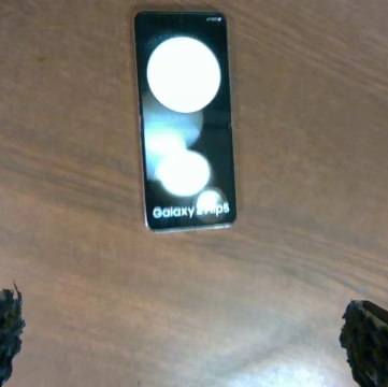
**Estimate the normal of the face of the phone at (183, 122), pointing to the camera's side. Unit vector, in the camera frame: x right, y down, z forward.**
(0.17, 0.03, -0.98)

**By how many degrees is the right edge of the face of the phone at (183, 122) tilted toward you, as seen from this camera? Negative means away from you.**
-8

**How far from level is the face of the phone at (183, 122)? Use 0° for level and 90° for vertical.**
0 degrees.

